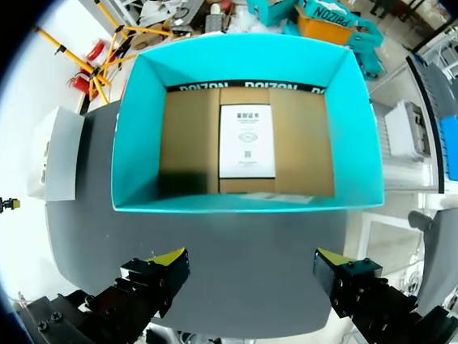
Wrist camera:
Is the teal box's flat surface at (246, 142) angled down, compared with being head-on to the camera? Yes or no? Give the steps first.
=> Normal (right, down, forward): x=-0.12, y=-0.10, z=-0.99
Result: No
